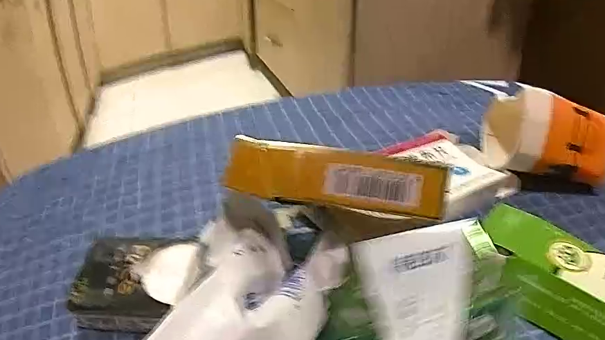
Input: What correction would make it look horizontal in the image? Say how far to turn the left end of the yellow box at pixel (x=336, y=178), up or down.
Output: Turn it 7° down.
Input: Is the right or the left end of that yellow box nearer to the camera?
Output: The right end.
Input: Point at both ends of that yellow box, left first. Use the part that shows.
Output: (x=224, y=166) and (x=447, y=194)
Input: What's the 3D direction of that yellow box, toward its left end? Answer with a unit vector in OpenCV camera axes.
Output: (-0.93, -0.11, 0.34)
